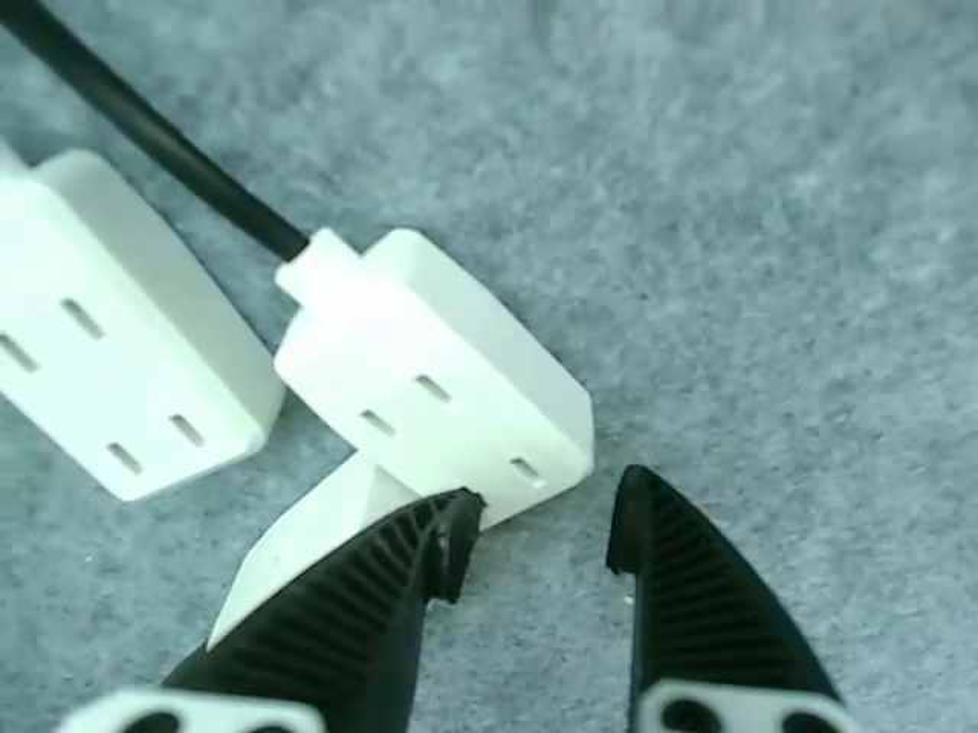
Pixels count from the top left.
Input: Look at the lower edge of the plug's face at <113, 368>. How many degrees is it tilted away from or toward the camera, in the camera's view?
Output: away by 37 degrees
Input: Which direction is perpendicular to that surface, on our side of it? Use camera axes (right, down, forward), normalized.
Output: [0.08, 0.56, -0.82]
